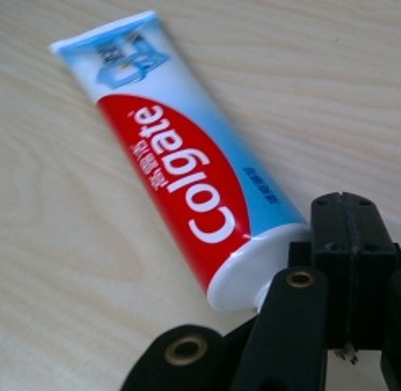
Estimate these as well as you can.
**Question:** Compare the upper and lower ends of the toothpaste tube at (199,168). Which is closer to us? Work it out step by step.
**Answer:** Ends: upper (106,20); lower (278,293)
Axis, lower to upper (right, down, forward): (-0.39, -0.68, 0.62)
Result: Lower

